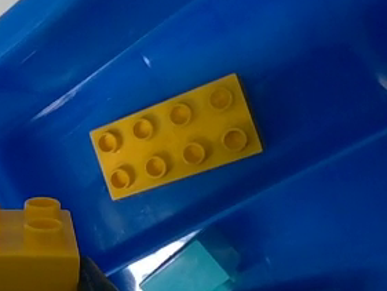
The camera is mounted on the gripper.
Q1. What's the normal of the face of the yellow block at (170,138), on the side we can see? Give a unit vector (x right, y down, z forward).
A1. [-0.20, 0.06, -0.98]

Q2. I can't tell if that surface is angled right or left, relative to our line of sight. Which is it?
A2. left

